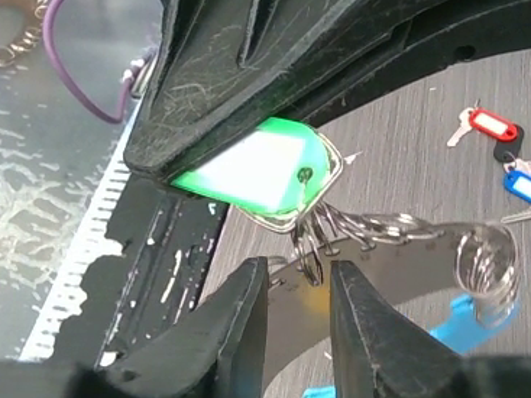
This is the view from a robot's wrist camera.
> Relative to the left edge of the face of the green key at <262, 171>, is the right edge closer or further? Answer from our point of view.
Closer.
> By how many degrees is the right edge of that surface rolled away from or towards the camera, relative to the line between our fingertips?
Towards the camera by 20 deg.
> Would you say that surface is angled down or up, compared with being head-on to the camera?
Up.
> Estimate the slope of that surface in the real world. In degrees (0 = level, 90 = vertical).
20 deg.
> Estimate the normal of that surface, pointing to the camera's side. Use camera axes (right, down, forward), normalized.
[-0.40, -0.33, -0.86]
